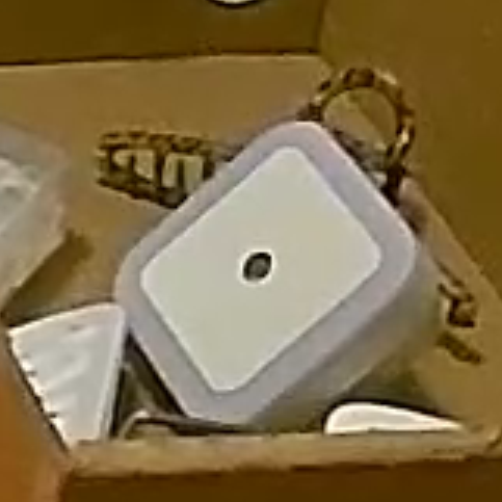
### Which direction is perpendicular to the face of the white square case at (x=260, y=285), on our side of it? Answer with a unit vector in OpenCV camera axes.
(-0.46, -0.52, -0.72)

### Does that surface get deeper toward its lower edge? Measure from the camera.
no

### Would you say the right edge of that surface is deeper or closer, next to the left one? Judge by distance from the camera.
closer

